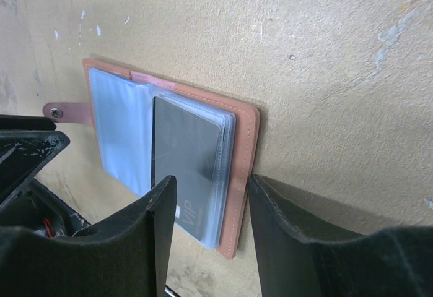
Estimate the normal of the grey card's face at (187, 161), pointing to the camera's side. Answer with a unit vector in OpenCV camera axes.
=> (-0.64, 0.27, -0.72)
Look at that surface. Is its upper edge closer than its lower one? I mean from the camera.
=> Yes
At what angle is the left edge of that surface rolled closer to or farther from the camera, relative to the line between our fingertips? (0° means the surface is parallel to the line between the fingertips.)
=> 40 degrees farther from the camera
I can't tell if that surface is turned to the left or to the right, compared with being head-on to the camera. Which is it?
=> To the left
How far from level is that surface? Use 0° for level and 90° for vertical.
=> 3 degrees
